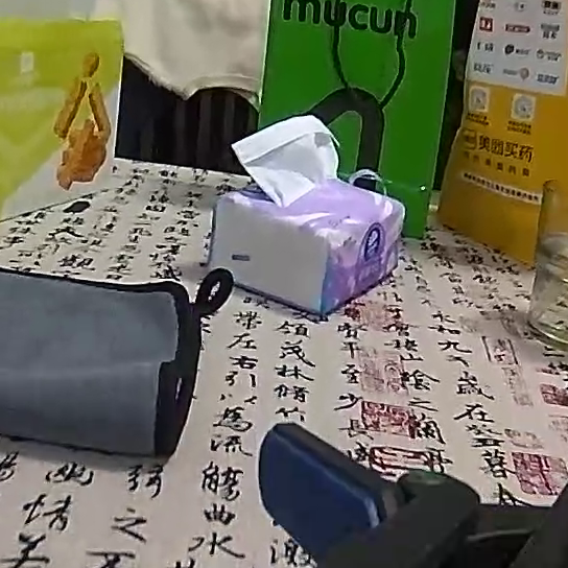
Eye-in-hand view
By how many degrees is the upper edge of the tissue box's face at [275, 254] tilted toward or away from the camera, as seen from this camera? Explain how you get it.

Normal (right, down, forward): x=-0.50, y=0.24, z=-0.83
Result: 14 degrees toward.

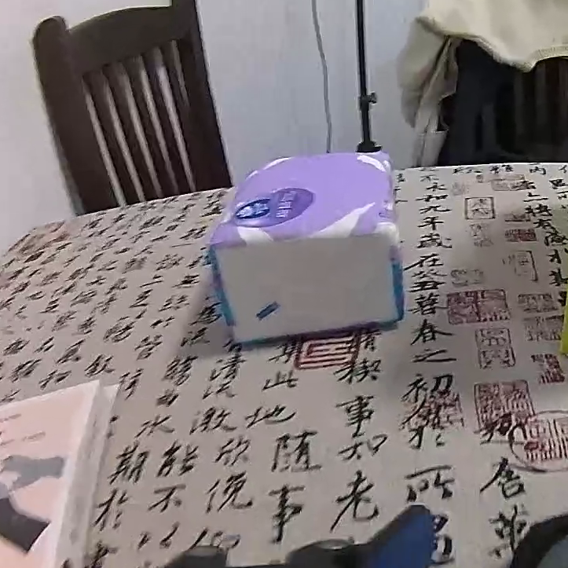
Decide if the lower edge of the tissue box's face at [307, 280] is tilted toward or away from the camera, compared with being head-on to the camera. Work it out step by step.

Normal (right, down, forward): x=-0.11, y=0.49, z=-0.86
Result: Away.

